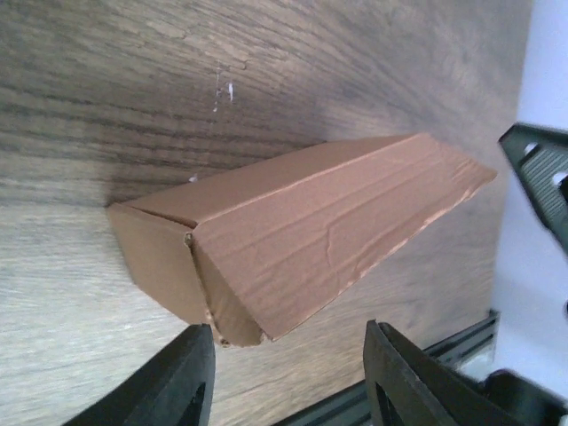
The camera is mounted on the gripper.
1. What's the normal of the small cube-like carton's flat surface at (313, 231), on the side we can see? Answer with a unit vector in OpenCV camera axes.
(0.31, -0.64, -0.70)
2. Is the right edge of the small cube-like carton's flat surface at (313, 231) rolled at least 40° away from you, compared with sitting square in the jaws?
no
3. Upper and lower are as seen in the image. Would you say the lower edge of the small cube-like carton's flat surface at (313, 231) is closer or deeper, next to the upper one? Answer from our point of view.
closer
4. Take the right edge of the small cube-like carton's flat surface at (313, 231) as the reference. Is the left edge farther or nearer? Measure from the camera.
nearer
